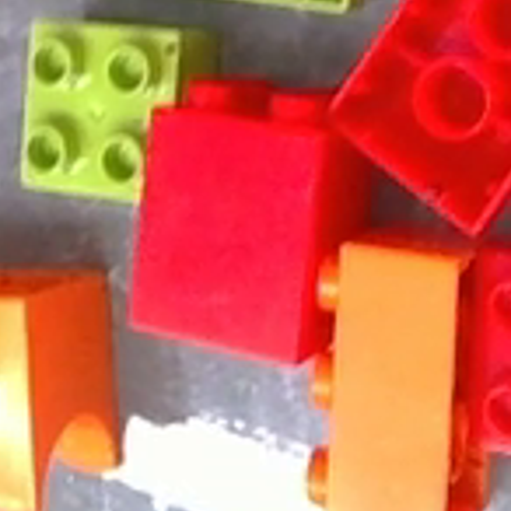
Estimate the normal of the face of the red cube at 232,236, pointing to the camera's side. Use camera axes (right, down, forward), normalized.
(-0.38, 0.16, -0.91)

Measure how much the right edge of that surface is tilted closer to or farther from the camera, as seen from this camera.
closer to the camera by 24 degrees

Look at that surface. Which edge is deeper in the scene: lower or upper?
the lower edge

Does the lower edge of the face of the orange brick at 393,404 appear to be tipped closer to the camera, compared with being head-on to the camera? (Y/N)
N

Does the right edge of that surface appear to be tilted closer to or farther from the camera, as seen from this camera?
closer to the camera

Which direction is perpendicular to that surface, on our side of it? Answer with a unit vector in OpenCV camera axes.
(-0.36, 0.16, -0.92)

